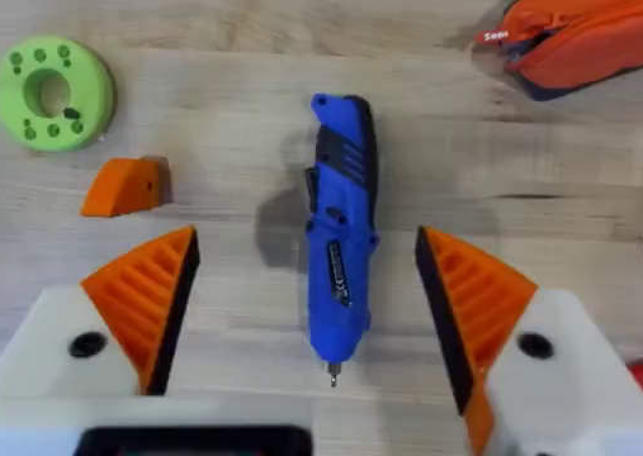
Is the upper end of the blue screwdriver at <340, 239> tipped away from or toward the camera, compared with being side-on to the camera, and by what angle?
6 degrees toward
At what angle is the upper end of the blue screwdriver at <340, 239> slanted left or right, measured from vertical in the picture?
3 degrees right
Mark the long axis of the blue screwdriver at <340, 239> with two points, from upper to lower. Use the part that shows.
<348, 95> and <332, 386>
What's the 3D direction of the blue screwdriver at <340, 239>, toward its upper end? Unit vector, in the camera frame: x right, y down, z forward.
x=0.05, y=-1.00, z=-0.07
